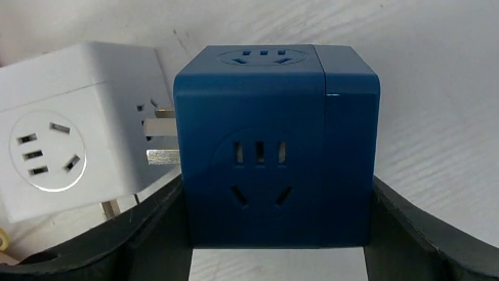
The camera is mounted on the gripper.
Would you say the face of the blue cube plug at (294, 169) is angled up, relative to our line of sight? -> No.
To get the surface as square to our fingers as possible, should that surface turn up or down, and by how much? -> Turn it 30 degrees down.
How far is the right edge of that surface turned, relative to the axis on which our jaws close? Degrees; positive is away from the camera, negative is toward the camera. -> -1
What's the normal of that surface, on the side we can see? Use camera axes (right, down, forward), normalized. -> [-0.09, 0.36, -0.93]
